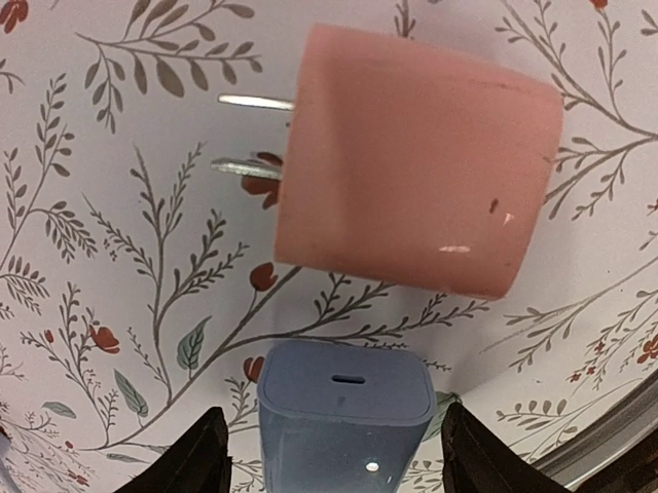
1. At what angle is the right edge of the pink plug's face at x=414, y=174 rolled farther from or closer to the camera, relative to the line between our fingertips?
5 deg closer to the camera
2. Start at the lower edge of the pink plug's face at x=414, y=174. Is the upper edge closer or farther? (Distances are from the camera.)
closer
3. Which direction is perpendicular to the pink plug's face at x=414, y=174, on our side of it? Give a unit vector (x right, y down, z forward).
(-0.09, 0.35, -0.93)
